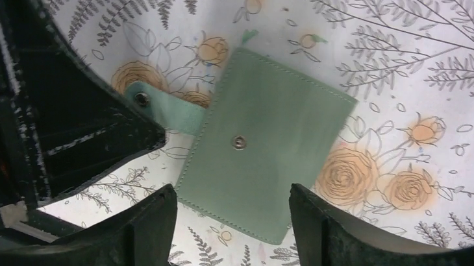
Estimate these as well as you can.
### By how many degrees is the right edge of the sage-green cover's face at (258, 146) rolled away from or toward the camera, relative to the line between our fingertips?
7 deg toward

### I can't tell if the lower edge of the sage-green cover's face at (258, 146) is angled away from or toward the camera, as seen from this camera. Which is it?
away

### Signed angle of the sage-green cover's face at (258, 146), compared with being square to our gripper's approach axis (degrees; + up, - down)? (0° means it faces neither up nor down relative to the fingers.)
39

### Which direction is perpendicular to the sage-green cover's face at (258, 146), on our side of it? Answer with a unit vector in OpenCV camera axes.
x=-0.12, y=0.11, z=-0.99

